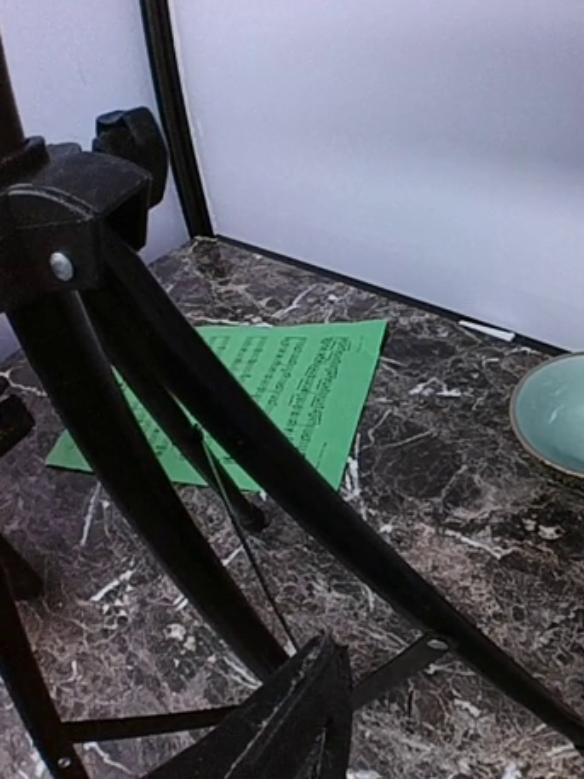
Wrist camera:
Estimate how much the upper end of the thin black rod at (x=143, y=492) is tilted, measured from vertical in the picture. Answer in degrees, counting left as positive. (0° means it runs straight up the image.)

33

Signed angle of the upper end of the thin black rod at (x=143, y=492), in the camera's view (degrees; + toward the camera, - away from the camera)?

17

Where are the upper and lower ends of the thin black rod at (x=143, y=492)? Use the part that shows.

(x=38, y=296) and (x=276, y=669)

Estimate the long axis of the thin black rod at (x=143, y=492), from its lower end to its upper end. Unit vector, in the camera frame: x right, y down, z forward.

(-0.45, -0.86, -0.24)

